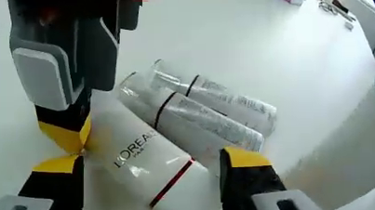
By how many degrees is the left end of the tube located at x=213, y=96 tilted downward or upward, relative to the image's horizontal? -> up by 24 degrees
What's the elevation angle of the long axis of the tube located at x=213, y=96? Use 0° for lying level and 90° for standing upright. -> 3 degrees
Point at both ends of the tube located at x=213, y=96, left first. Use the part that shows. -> x=150, y=68 and x=276, y=123
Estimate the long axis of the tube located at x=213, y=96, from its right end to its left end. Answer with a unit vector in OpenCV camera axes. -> (-0.89, -0.42, 0.16)
